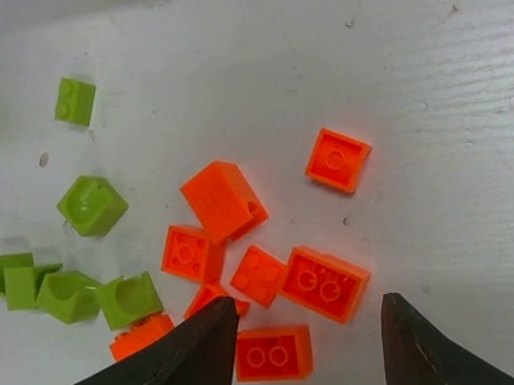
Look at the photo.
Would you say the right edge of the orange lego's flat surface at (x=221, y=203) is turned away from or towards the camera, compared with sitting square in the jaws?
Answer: towards
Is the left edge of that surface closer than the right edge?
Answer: no
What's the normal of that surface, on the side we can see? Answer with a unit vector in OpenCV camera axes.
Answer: (-0.37, 0.00, -0.93)
